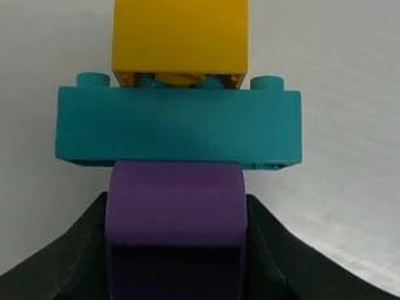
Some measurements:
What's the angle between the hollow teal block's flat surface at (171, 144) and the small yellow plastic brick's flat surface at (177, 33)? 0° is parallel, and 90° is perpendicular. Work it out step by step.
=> Normal (right, down, forward): (0.03, -0.05, -1.00)
Other normal: (0.05, 0.09, -0.99)
Result: 8°.
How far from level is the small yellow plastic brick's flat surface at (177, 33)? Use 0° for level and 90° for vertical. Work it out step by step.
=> Normal (right, down, forward): (0.05, 0.09, -0.99)
Up: (0.00, -0.07, -1.00)
Result: 9°.
